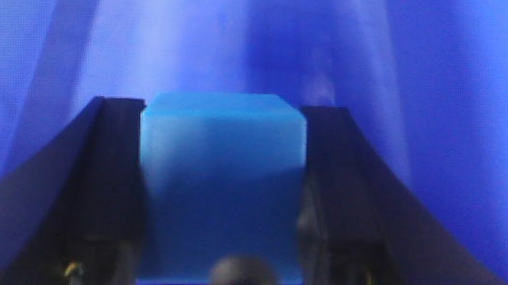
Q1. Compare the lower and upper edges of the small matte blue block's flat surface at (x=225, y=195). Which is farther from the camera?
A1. lower

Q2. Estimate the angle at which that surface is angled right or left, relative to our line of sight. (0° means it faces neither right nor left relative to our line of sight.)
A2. 6 degrees right

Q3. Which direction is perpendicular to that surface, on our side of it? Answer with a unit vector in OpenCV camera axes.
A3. [0.16, 0.35, -0.92]

